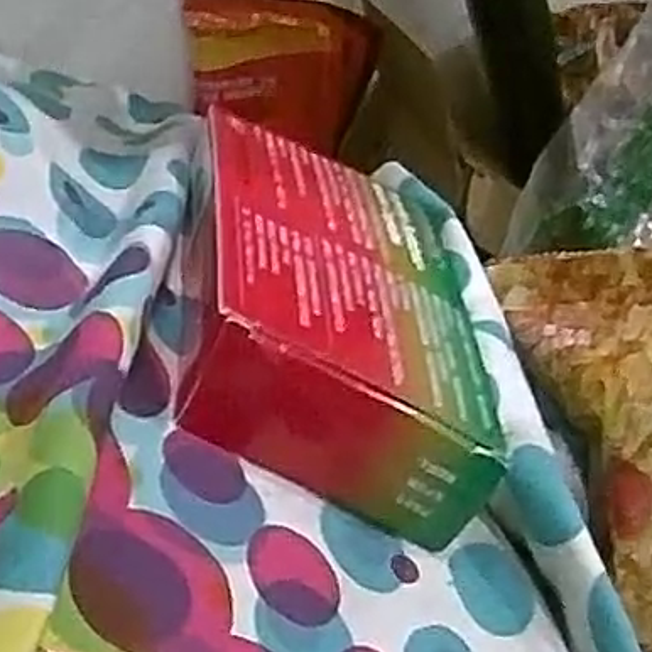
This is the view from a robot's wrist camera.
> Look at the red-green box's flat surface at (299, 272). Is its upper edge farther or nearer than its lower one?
farther
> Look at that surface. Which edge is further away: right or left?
the right edge
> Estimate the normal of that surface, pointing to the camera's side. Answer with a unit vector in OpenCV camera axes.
x=0.45, y=-0.76, z=-0.47
